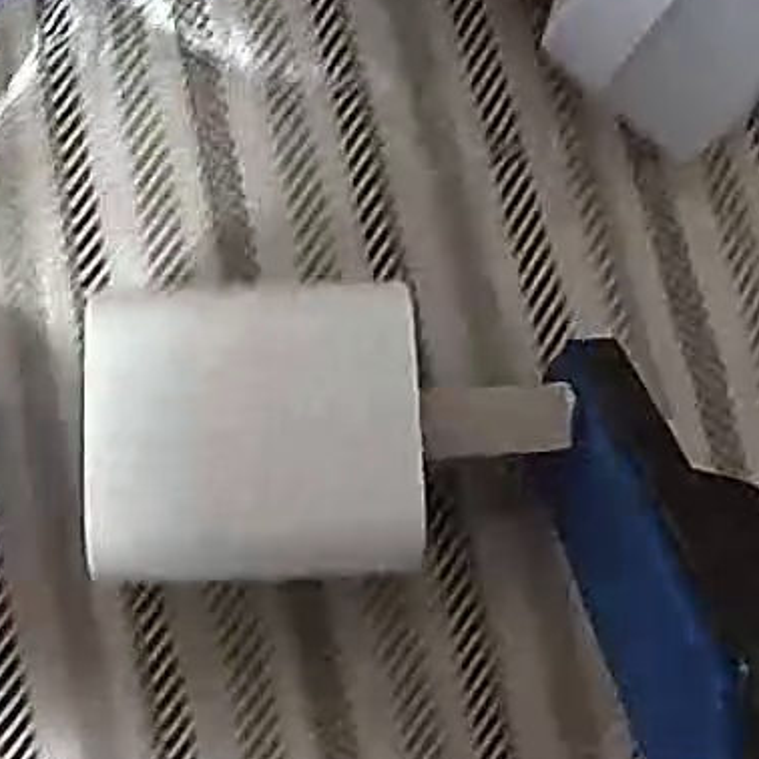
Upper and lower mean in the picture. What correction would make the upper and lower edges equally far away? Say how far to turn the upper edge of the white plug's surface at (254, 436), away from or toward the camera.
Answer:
0 degrees
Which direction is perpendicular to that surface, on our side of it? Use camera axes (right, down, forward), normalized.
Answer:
[0.04, -0.04, -1.00]
